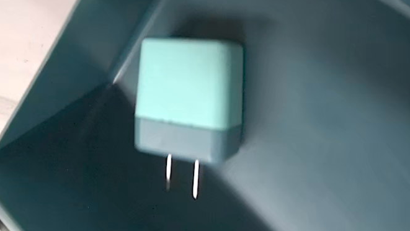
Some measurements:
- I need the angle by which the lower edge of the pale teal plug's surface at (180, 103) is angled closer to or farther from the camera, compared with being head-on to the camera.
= 2 deg farther
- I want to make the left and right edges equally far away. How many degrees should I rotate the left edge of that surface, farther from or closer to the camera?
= turn it 18 deg closer to the camera
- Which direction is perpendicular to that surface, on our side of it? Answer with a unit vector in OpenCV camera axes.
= x=-0.26, y=0.06, z=-0.96
